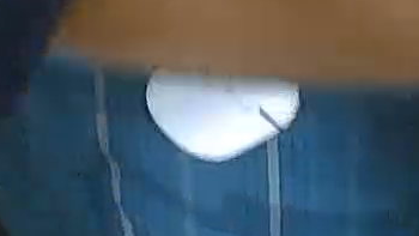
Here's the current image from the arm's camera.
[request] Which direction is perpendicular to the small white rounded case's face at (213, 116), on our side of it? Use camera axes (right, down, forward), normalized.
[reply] (-0.13, 0.63, -0.76)
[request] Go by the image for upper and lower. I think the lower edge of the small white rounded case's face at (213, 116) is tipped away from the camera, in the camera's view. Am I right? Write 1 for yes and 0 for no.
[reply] 1
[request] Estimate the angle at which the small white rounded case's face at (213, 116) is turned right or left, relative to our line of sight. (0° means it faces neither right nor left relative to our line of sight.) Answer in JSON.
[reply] {"direction": "left", "degrees": 9}
